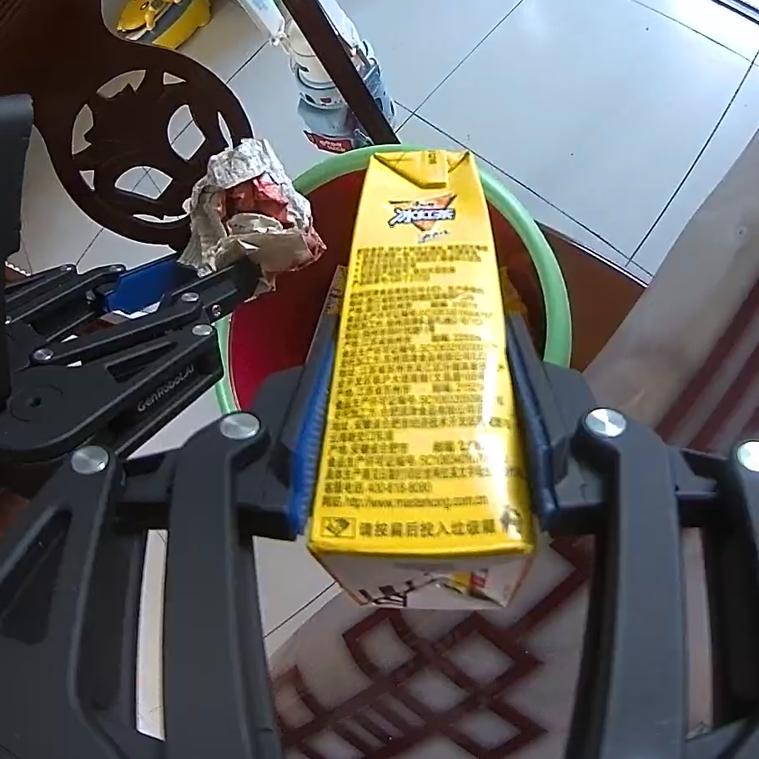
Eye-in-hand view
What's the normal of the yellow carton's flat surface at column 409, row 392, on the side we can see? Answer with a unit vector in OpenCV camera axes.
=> (-0.16, -0.55, -0.82)
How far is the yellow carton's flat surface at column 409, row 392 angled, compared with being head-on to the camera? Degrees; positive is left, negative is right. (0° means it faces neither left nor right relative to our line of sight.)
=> 8
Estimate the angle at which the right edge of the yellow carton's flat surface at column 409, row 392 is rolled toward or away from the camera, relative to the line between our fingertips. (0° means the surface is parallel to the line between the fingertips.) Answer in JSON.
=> {"direction": "toward", "degrees": 6}
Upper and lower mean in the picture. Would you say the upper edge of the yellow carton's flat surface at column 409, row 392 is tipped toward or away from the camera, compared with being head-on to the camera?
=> away
